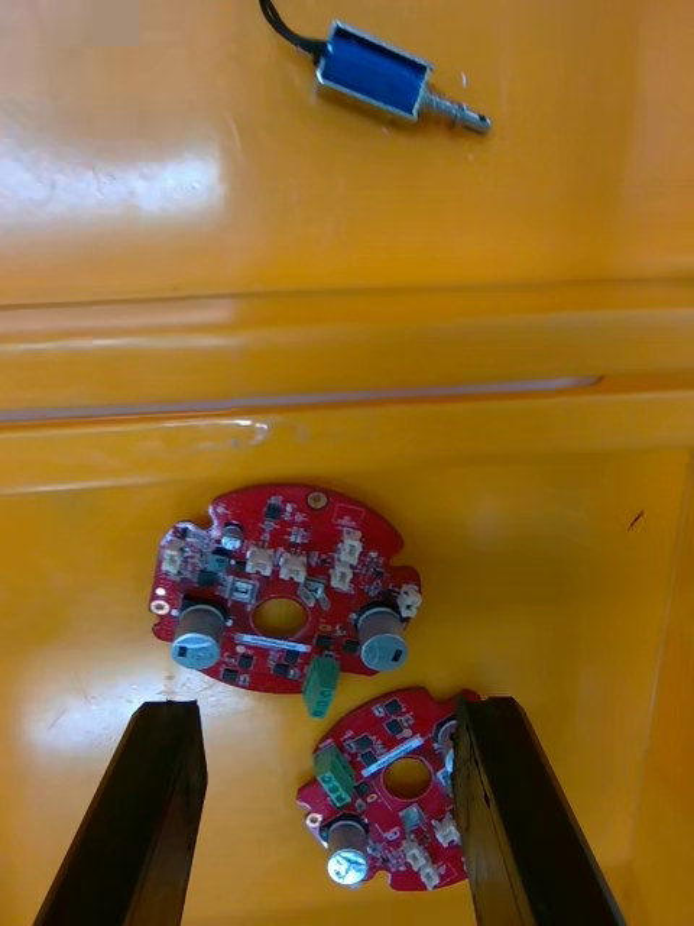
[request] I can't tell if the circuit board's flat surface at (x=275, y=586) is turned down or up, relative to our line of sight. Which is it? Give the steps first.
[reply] Normal (right, down, forward): (0.09, 0.42, -0.90)
Result: Down
